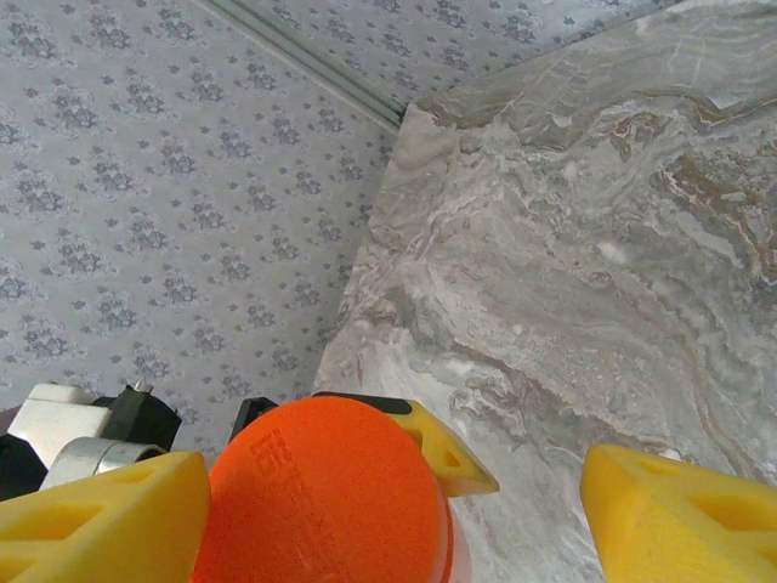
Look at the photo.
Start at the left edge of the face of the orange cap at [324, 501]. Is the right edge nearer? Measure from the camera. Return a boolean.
True
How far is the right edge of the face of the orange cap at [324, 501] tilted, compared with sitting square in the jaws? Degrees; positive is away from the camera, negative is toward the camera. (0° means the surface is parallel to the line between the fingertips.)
-7
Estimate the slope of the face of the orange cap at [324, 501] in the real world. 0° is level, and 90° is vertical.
42 degrees.
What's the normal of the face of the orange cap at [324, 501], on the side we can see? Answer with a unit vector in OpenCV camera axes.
x=-0.14, y=-0.50, z=-0.85
